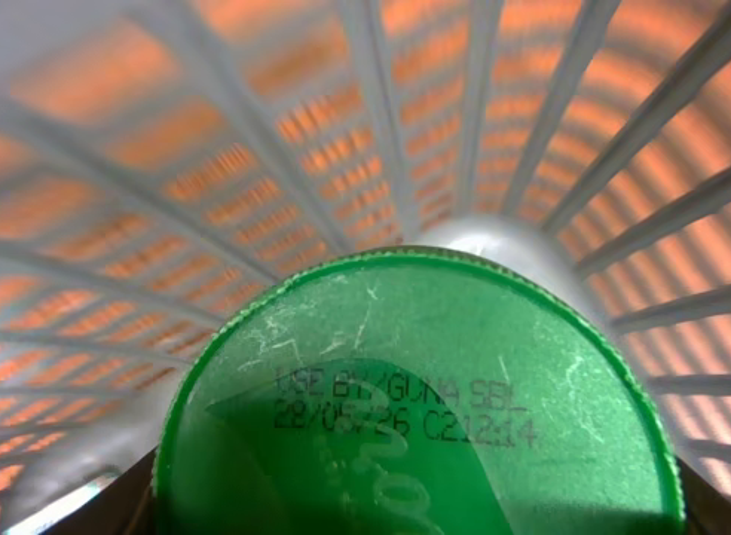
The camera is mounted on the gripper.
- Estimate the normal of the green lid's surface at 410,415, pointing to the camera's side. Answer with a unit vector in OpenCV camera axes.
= [-0.11, -0.17, -0.98]
